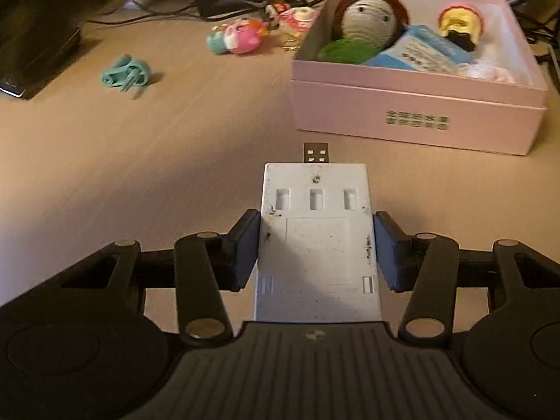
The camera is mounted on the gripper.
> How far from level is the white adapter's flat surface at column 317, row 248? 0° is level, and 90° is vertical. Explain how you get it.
Normal (right, down, forward): (-0.10, -0.49, -0.87)
Up: (-0.14, -0.57, -0.81)
Result: 6°
